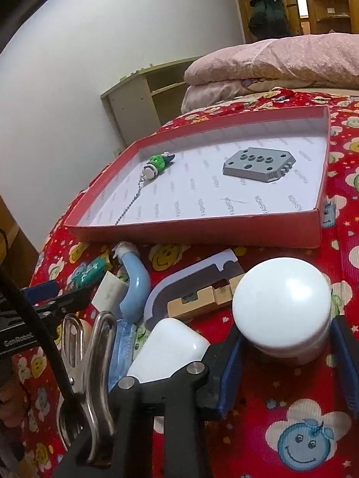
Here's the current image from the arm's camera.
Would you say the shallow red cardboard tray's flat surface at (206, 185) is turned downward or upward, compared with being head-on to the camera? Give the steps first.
Normal (right, down, forward): x=-0.47, y=-0.63, z=-0.62
Result: up
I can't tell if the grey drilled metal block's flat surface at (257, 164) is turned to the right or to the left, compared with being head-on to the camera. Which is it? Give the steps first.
Normal (right, down, forward): x=-0.48, y=-0.63, z=-0.61
Result: left
